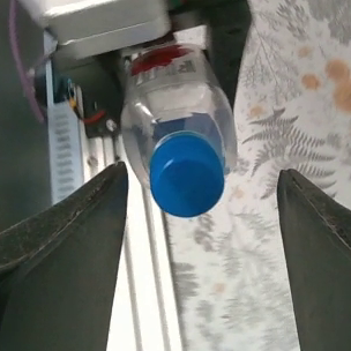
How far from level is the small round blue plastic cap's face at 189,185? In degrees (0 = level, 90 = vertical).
40°.
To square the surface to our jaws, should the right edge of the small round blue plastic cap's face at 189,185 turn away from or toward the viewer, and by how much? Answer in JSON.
{"turn": "toward", "degrees": 7}
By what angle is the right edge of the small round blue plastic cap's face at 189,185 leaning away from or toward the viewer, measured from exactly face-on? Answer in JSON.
{"direction": "away", "degrees": 5}
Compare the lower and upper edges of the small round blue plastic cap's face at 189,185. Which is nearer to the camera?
Upper.
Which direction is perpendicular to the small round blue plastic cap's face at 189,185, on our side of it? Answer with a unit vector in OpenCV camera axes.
(0.05, 0.38, -0.92)
